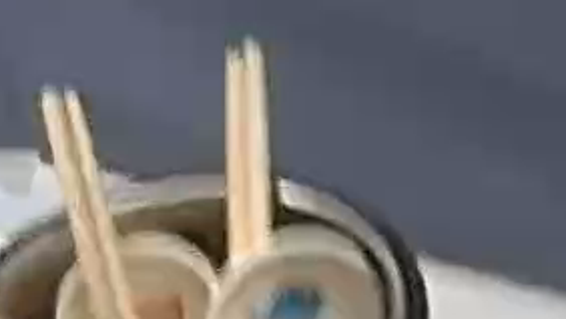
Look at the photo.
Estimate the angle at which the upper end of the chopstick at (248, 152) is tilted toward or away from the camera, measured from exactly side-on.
0 degrees.
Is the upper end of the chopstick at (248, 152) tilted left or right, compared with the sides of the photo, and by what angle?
Left by 3 degrees.
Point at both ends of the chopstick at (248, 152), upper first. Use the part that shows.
(243, 41) and (253, 262)
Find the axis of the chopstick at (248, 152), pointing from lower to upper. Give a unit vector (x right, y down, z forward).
[-0.05, -1.00, 0.00]
